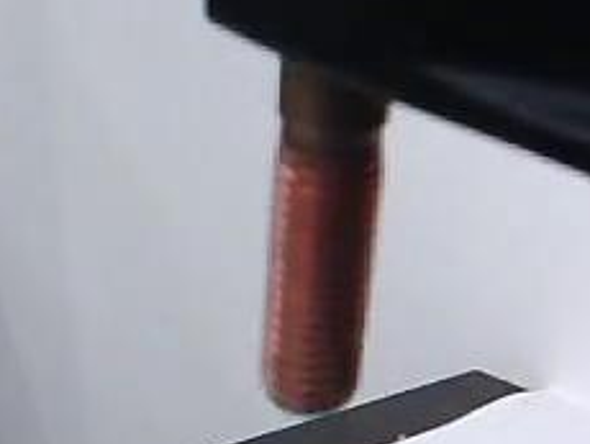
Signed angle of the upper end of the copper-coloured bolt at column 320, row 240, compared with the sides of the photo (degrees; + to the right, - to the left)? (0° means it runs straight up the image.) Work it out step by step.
Ends: upper column 334, row 63; lower column 307, row 415
Result: 4
